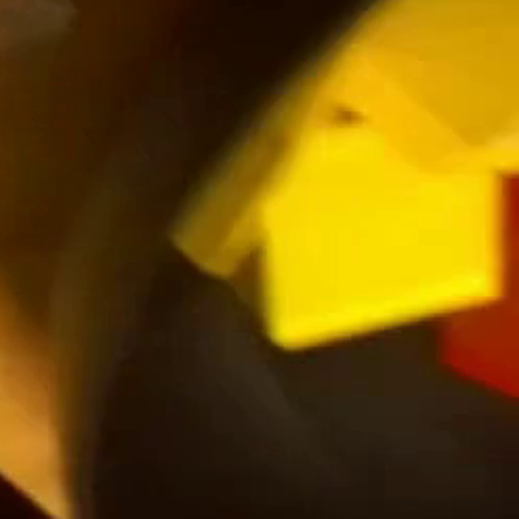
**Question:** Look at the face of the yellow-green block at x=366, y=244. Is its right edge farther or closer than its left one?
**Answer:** Farther

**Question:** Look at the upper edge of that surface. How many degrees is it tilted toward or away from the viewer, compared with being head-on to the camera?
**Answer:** Toward the viewer by 32°

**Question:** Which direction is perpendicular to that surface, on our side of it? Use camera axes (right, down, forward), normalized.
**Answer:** x=0.32, y=0.50, z=-0.80

